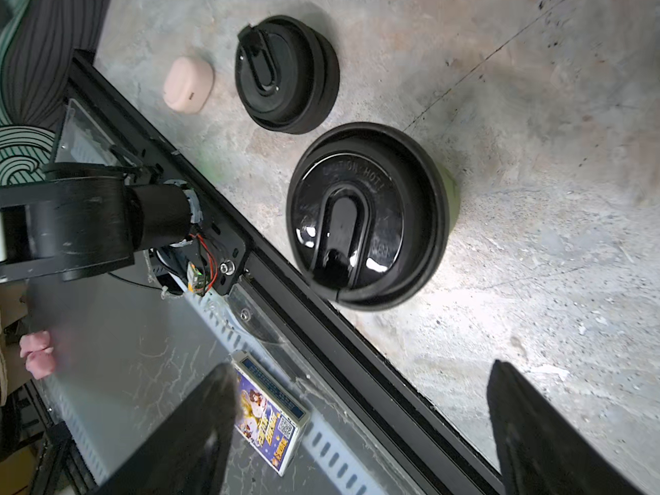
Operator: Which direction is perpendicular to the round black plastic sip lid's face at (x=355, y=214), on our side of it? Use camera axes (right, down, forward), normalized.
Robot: (-0.51, 0.15, -0.85)
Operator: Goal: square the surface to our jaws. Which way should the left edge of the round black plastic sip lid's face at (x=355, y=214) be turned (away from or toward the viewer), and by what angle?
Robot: Turn it 26° toward the viewer.
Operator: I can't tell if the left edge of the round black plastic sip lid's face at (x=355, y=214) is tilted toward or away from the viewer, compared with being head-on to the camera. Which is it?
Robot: Away from the viewer.
